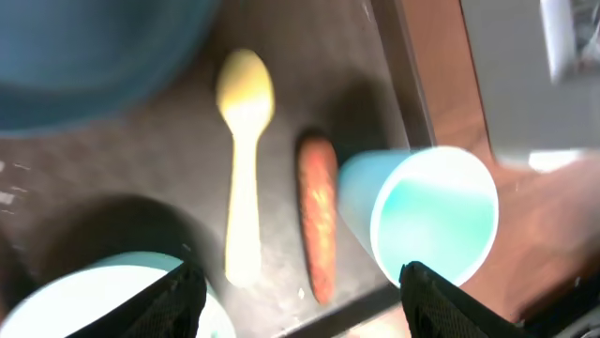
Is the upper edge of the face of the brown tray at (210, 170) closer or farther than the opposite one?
Closer.

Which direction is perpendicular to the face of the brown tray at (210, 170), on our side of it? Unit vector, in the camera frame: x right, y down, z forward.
[0.23, 0.14, -0.96]

